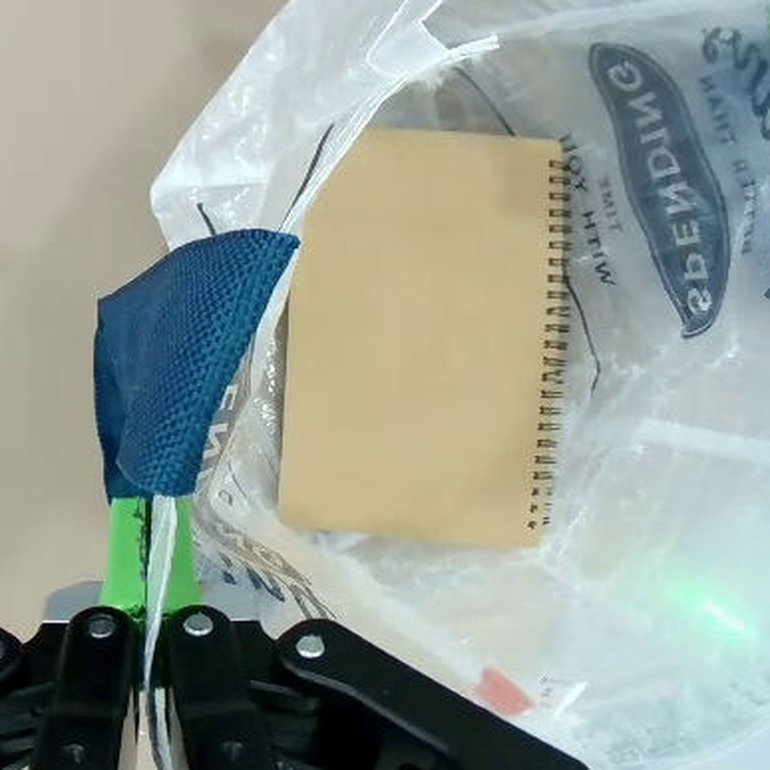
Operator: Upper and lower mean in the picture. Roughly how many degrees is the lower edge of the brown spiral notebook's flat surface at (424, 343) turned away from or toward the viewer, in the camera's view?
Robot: 2° away from the viewer
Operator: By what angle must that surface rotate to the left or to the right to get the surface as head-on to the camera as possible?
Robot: turn it 15° to the left
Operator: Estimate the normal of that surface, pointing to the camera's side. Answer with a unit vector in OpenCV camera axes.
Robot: [0.21, 0.09, -0.97]
